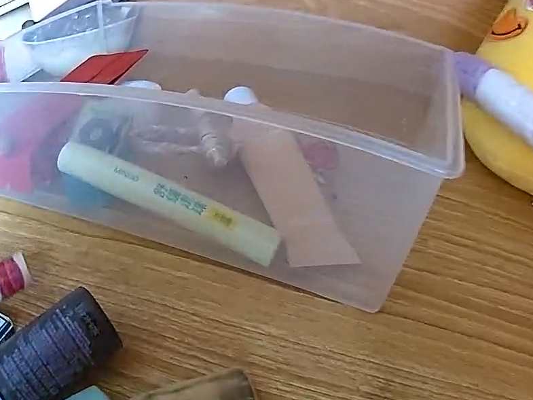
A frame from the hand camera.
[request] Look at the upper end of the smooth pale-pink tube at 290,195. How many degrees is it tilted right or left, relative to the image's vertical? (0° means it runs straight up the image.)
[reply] 29° left.
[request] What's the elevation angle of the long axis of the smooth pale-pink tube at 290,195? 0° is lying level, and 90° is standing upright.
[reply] 59°.
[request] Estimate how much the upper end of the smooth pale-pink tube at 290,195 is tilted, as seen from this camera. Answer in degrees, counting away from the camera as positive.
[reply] -28
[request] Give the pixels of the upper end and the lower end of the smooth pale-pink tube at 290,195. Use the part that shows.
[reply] 244,115 and 334,277
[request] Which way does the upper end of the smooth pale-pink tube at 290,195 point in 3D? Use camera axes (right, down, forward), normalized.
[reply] (-0.46, -0.78, -0.43)
